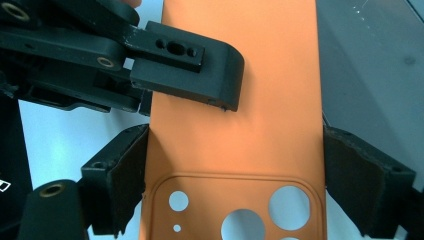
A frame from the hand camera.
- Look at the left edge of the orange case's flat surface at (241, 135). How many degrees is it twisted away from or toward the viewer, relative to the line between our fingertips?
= 0 deg
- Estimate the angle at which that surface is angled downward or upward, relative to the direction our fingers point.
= 25 deg up
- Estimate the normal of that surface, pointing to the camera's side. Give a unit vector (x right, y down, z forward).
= [0.00, -0.12, -0.99]
